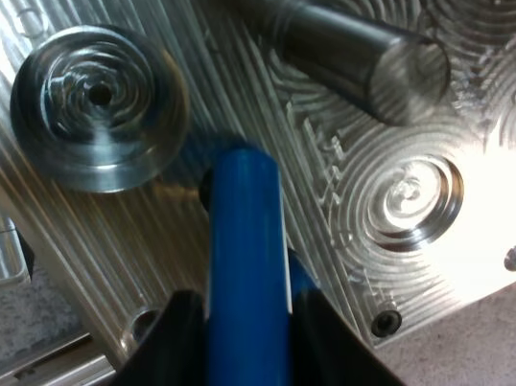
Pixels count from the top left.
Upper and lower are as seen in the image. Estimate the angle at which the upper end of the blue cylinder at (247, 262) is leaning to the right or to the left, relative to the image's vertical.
2 degrees left
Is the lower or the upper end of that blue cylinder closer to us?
lower
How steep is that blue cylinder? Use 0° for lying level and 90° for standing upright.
71 degrees
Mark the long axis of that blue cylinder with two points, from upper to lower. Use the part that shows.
(243, 149) and (251, 385)
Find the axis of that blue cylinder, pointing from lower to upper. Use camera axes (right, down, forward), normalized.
[-0.04, -0.63, 0.77]
